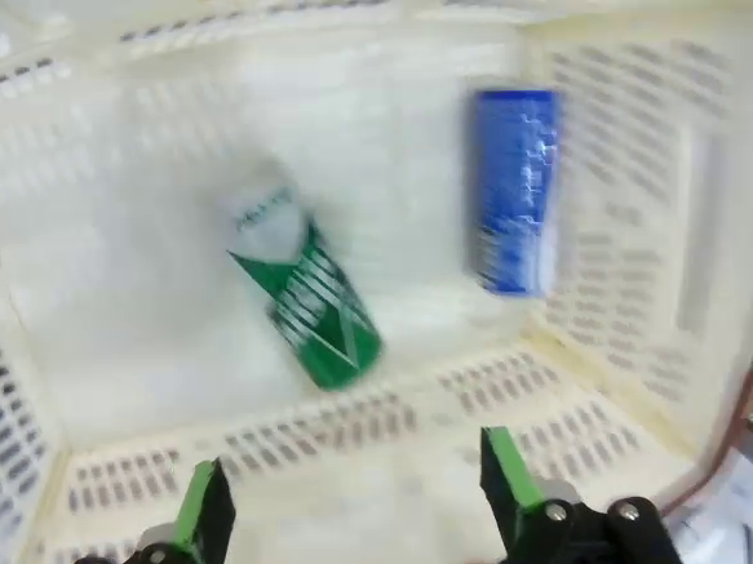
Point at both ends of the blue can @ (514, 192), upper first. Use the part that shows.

(512, 88) and (511, 295)

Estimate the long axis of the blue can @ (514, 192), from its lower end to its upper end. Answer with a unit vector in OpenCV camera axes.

x=-0.07, y=-0.93, z=-0.37

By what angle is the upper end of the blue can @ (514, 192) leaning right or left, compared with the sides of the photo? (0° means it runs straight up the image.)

0°

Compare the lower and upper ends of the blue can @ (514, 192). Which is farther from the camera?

lower

